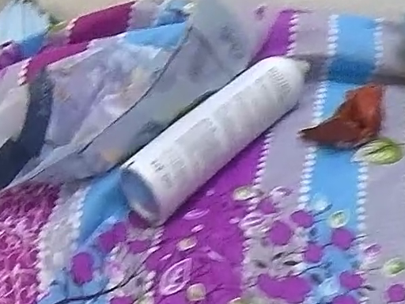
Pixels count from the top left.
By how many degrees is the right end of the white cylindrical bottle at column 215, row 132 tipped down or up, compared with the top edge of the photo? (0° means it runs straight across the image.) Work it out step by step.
Ends: right column 307, row 63; left column 129, row 208
Result: up by 39°
